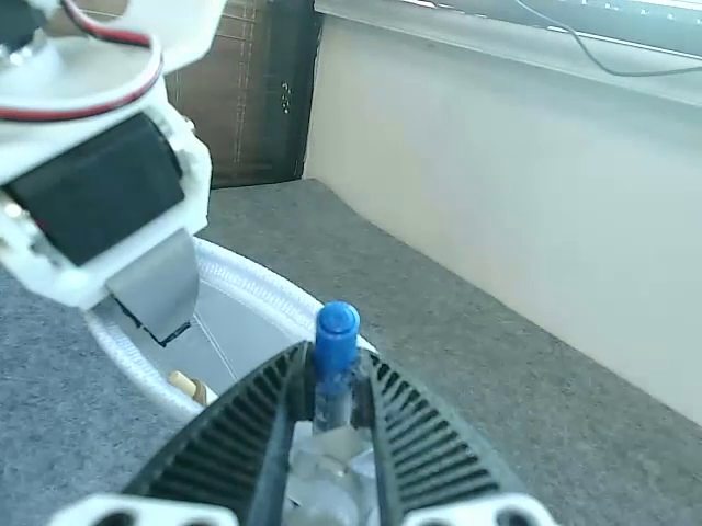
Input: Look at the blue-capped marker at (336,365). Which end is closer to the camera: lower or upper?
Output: Upper.
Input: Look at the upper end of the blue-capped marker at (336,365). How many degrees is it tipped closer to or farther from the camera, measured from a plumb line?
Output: Farther by 12 degrees.
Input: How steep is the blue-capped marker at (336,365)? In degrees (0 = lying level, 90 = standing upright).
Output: 76 degrees.
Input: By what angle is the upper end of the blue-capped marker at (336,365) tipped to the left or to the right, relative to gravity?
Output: Left by 6 degrees.
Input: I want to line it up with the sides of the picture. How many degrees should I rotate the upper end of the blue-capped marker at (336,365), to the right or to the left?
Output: Turn it left by 3 degrees.
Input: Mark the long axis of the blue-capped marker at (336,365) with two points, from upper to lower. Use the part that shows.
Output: (339,301) and (332,432)
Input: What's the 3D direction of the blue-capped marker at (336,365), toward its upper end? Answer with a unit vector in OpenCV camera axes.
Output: x=0.06, y=-0.96, z=-0.29
